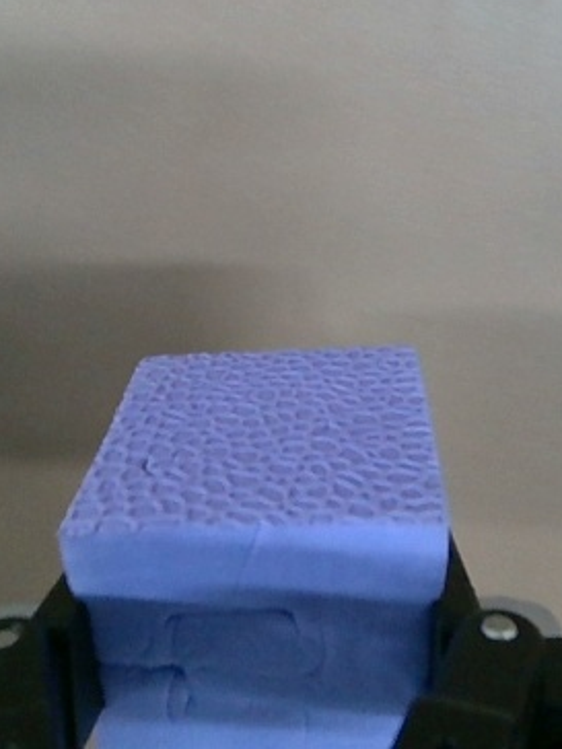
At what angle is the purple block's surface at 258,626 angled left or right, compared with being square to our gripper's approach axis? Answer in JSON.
{"direction": "left", "degrees": 1}
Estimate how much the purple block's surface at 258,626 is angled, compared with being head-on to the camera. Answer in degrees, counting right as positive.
-6
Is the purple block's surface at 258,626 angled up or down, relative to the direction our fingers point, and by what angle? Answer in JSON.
{"direction": "down", "degrees": 7}
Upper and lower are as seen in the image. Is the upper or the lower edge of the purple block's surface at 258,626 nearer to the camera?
Upper.
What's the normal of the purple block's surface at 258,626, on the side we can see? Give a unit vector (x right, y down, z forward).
(-0.06, 0.37, -0.93)
